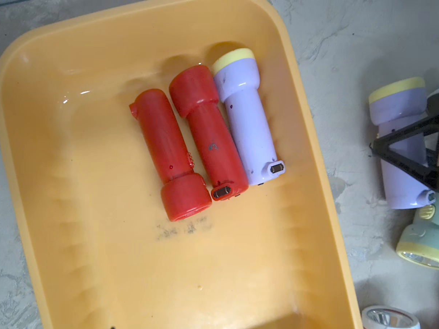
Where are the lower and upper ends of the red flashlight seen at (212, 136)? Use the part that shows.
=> (236, 195) and (185, 69)
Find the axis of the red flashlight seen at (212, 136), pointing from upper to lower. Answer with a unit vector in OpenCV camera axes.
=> x=0.40, y=0.91, z=-0.06
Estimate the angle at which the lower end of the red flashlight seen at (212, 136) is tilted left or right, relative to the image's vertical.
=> Right by 22 deg.
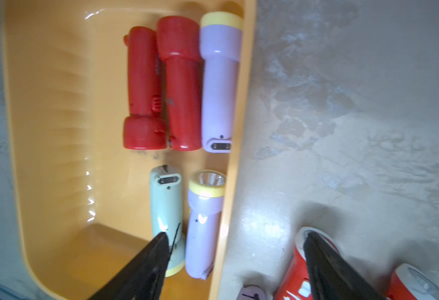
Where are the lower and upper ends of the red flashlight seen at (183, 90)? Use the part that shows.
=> (186, 150) and (178, 16)
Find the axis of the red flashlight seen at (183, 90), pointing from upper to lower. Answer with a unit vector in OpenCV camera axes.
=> x=0.02, y=0.98, z=0.22
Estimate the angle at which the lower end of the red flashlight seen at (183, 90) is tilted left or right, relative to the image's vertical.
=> Right by 3 deg.
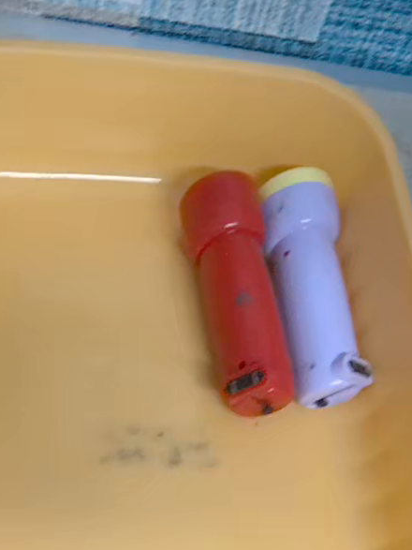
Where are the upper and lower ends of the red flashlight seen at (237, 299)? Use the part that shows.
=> (209, 174) and (263, 414)
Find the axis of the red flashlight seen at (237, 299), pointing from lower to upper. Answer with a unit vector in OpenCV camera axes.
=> x=-0.21, y=-0.84, z=0.50
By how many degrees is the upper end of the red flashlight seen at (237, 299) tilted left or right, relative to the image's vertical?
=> Left by 12 deg.
